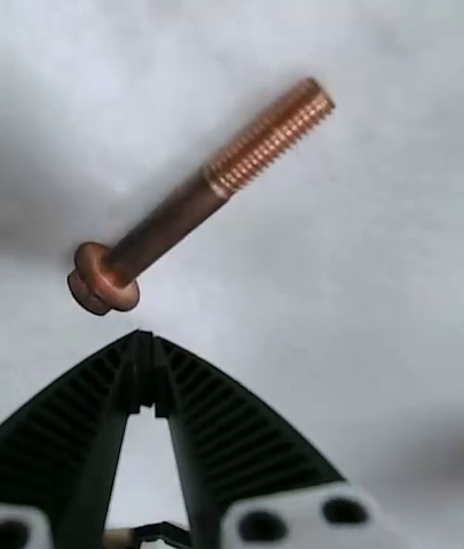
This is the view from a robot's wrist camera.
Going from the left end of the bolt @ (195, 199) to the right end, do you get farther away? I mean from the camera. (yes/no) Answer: no
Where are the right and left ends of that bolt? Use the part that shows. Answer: (322, 86) and (78, 303)
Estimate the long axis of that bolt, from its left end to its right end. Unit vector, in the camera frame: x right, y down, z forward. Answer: [0.74, -0.57, -0.37]
